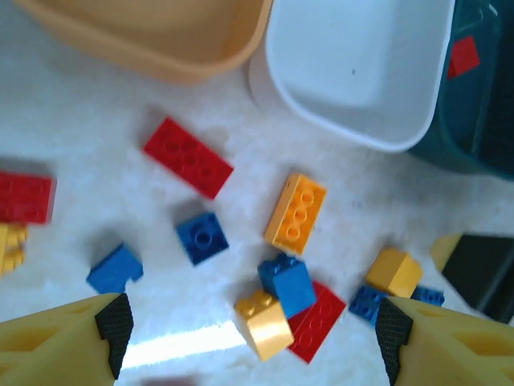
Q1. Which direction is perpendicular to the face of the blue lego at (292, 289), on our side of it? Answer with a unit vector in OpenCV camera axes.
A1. x=0.39, y=0.01, z=-0.92

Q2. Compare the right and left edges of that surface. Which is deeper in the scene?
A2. right

